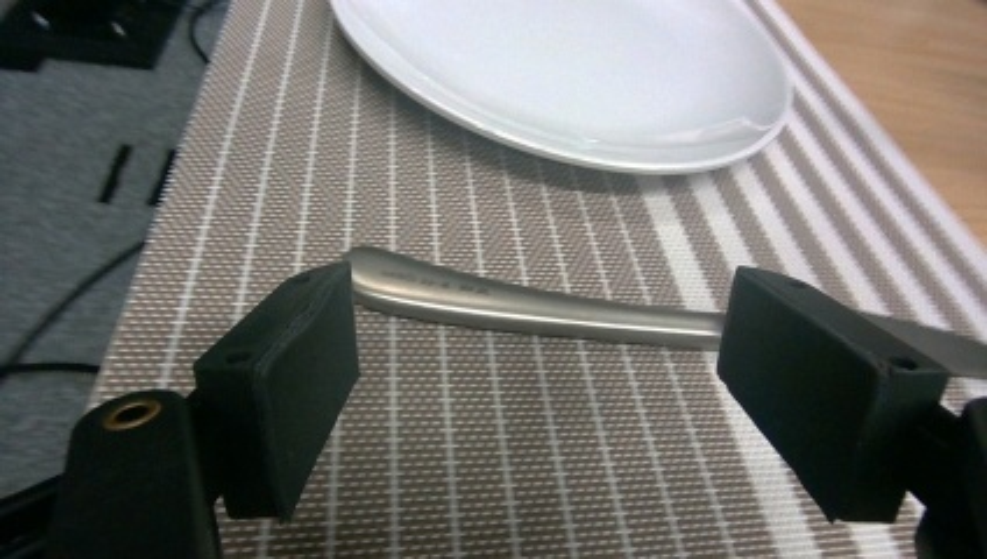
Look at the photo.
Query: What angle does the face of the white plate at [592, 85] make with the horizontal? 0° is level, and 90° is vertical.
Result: 1°
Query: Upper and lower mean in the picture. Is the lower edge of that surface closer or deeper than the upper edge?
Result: closer
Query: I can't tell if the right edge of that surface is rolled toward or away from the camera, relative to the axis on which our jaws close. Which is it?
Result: away from the camera
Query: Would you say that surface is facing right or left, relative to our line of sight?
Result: right
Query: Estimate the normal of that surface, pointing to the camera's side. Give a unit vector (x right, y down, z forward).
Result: x=0.18, y=-0.58, z=-0.80
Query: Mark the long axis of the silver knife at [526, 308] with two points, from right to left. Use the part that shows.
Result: [720, 338] and [341, 280]
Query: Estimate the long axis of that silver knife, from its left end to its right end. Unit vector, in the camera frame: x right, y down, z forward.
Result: x=0.97, y=0.16, z=0.18
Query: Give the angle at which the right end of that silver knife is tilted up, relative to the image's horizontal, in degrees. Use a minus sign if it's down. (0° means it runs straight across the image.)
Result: -9
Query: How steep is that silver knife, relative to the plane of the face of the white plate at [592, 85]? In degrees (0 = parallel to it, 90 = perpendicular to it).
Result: 3°
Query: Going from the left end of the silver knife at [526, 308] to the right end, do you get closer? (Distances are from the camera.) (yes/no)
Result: no
